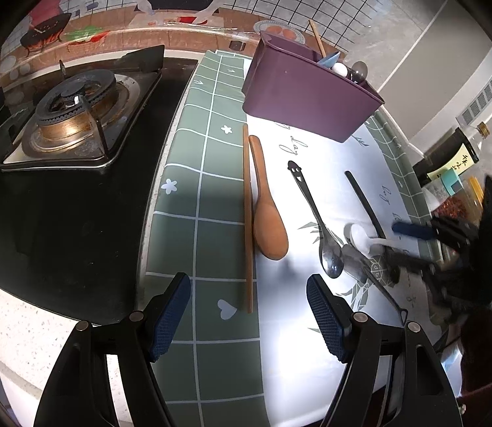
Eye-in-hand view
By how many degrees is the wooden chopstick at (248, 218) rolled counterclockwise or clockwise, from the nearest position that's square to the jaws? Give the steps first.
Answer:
Ends: upper (245, 124); lower (250, 313)
Axis, lower to upper (right, down, forward): (-0.02, -0.89, 0.46)
Fingers: (0.00, -0.22, 0.97)
Result: 2 degrees counterclockwise
